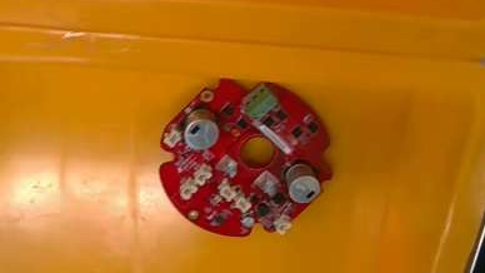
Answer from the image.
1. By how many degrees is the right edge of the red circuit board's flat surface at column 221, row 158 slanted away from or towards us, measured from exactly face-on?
3 degrees away
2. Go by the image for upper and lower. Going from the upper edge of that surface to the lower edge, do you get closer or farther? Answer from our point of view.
Farther
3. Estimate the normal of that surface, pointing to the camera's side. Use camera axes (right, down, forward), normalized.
(0.09, 0.40, -0.91)
